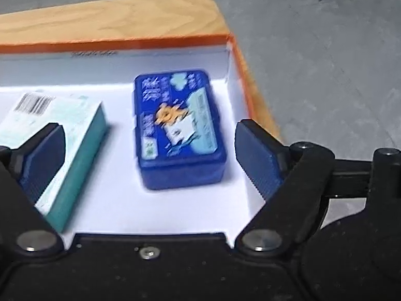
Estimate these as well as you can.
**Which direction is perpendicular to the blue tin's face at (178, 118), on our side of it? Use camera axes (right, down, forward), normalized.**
x=0.02, y=-0.59, z=-0.81

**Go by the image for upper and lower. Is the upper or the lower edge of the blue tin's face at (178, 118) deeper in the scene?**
the upper edge

